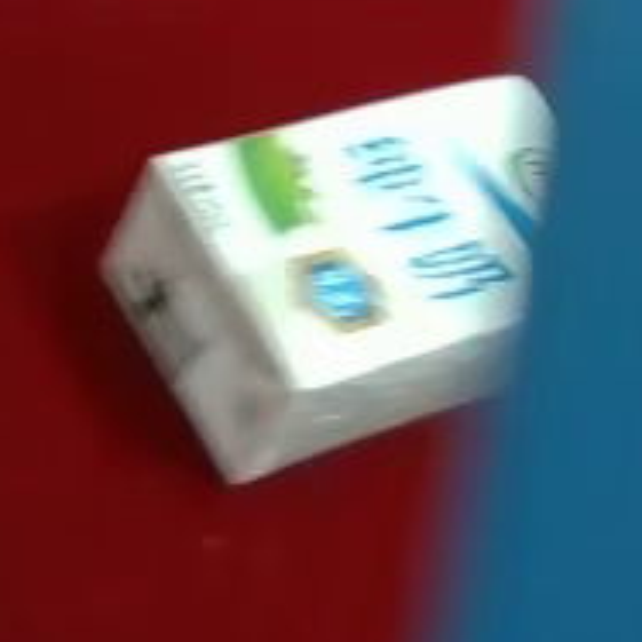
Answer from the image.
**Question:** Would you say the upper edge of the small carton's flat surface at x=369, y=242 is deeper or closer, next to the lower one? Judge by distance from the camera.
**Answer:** deeper

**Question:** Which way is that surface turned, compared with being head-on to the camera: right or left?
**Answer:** right

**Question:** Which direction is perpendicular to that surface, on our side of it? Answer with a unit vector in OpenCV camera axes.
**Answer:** [0.35, -0.56, -0.75]

